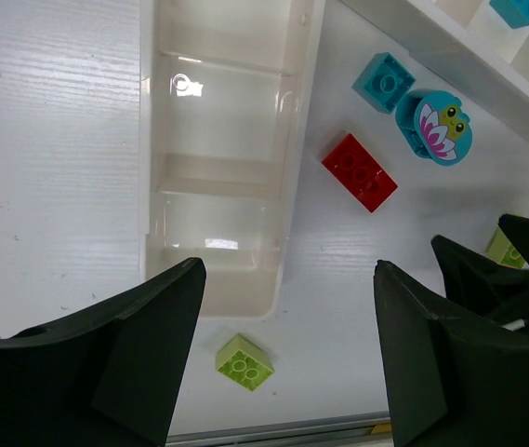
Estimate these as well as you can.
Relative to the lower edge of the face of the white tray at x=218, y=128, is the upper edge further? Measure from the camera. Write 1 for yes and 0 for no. 0
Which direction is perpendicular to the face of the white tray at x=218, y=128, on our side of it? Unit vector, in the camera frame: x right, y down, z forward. [0.12, 0.38, -0.92]
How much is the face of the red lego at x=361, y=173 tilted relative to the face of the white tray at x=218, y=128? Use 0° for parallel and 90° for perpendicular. 3 degrees
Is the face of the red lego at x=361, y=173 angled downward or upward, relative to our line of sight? Down
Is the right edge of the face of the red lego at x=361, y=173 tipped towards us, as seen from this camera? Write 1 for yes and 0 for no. 0
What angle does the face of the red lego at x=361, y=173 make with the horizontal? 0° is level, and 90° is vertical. 3 degrees
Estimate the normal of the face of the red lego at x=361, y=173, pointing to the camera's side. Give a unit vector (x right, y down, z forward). [0.10, 0.34, -0.94]
